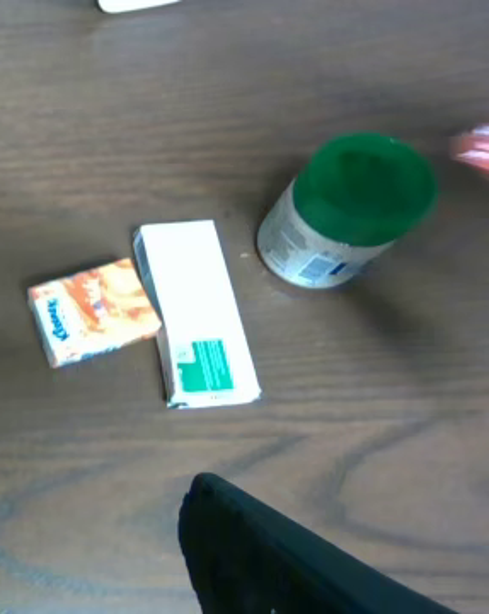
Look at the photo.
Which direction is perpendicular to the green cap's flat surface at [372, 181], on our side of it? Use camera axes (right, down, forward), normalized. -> (0.27, -0.37, -0.89)
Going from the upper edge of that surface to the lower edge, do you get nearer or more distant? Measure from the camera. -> nearer
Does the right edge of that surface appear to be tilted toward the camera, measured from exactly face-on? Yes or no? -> no
